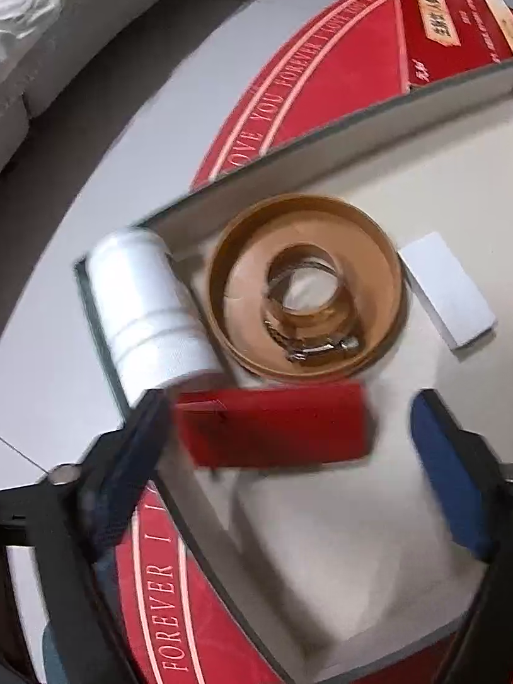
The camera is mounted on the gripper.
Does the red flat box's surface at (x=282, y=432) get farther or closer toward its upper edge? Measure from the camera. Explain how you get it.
Normal (right, down, forward): x=-0.04, y=0.55, z=-0.83
Result: closer
